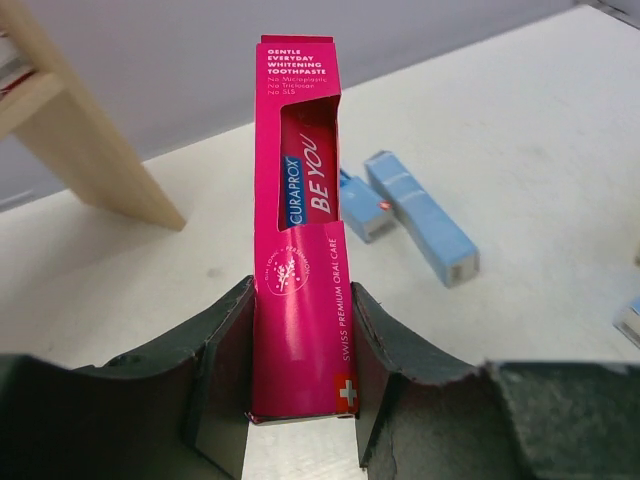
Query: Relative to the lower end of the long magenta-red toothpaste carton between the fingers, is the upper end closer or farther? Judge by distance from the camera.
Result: Farther
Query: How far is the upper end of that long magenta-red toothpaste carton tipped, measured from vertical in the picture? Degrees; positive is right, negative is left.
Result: -1
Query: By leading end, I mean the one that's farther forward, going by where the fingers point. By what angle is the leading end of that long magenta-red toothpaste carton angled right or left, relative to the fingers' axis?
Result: 3° left
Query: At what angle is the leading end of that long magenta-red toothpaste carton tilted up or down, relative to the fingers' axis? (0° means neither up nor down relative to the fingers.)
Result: 11° up
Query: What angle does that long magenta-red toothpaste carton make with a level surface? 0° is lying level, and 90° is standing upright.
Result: 10°
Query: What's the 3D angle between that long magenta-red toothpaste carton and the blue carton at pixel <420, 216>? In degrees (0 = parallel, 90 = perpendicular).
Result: 22°
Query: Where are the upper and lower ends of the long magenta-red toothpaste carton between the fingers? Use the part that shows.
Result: <294, 36> and <304, 421>
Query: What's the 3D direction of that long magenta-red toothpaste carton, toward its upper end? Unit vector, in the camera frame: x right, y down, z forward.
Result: x=-0.05, y=-0.88, z=0.48
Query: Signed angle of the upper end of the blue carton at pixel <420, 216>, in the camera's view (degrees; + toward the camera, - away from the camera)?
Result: -35
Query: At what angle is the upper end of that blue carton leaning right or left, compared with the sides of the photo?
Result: 37° left
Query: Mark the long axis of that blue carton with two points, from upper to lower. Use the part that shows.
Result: <373, 154> and <468, 279>
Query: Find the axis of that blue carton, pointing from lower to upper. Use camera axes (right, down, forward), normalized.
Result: x=-0.36, y=-0.71, z=0.61
